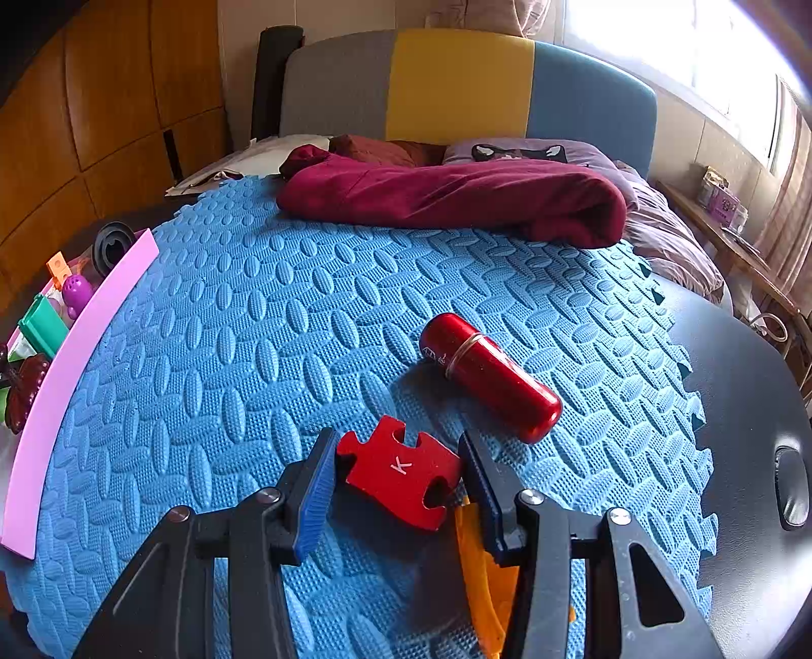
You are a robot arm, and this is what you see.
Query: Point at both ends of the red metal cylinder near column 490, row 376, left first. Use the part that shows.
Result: column 427, row 323 and column 551, row 429
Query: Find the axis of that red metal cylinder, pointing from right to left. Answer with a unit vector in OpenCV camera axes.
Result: x=-0.68, y=-0.58, z=0.45
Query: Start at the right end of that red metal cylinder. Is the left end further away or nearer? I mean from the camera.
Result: Further away.
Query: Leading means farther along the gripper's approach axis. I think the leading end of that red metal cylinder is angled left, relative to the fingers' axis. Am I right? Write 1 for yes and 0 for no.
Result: 1
